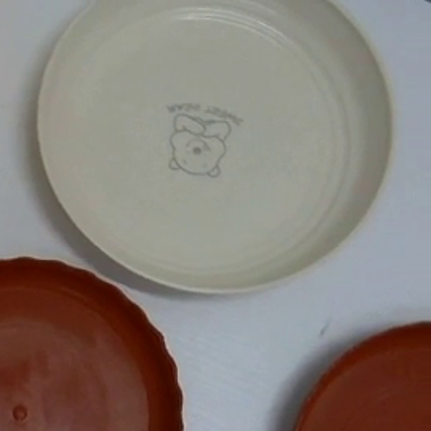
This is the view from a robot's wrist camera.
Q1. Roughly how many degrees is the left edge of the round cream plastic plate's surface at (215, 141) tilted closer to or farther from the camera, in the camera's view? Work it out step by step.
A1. Normal (right, down, forward): [0.35, -0.34, -0.87]
Result: Closer by 22 deg

